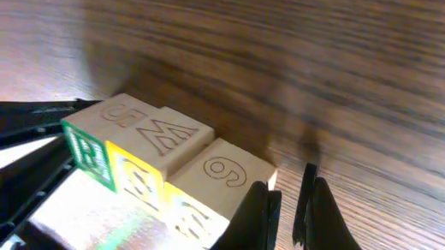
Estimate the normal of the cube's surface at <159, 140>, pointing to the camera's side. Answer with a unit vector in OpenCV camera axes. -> (-0.01, -0.80, -0.60)
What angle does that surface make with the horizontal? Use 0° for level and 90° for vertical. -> 89 deg.
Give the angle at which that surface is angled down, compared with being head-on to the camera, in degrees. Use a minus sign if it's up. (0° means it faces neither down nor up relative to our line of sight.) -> -51
